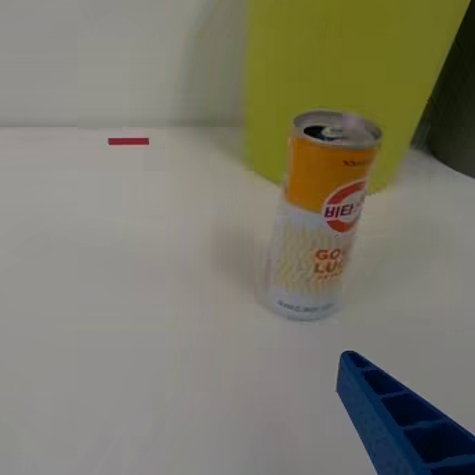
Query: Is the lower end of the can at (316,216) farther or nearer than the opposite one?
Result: farther
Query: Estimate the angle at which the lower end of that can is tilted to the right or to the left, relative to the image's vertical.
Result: to the left by 13 degrees
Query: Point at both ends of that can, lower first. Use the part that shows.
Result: (293,318) and (339,112)
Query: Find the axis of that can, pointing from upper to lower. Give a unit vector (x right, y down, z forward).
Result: [-0.12, 0.83, 0.55]
